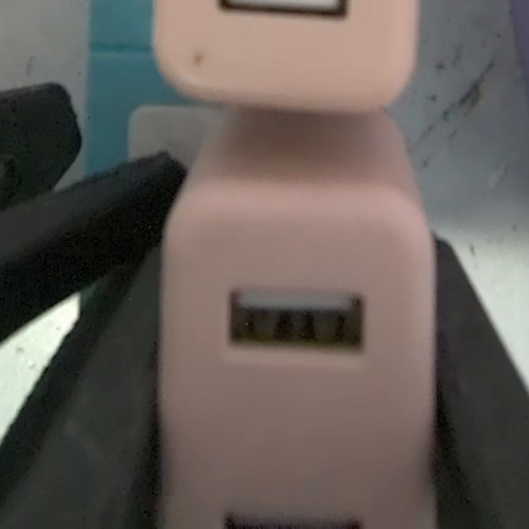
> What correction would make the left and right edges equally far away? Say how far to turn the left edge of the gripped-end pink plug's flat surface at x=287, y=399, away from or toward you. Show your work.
Normal (right, down, forward): [-0.10, 0.39, -0.91]
Result: Turn it 5° toward me
